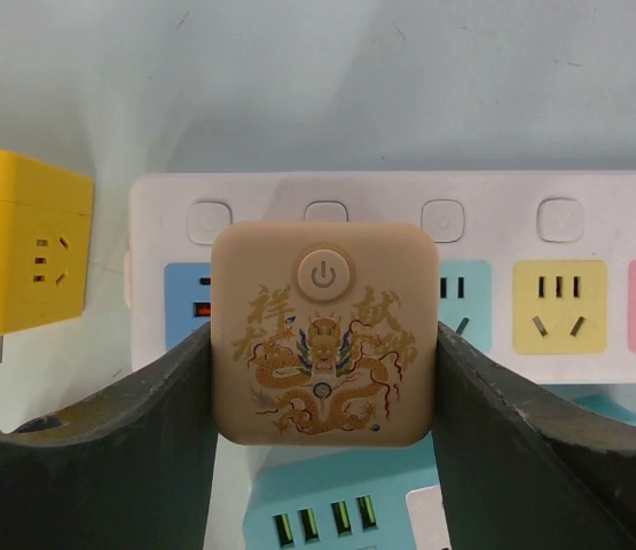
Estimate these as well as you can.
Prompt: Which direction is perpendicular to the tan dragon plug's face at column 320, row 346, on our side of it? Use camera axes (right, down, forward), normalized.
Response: [-0.02, 0.00, -1.00]

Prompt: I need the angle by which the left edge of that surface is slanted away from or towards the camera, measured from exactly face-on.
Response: away from the camera by 1 degree

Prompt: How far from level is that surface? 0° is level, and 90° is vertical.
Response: 1 degree

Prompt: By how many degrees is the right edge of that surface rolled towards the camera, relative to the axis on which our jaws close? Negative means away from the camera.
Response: 0

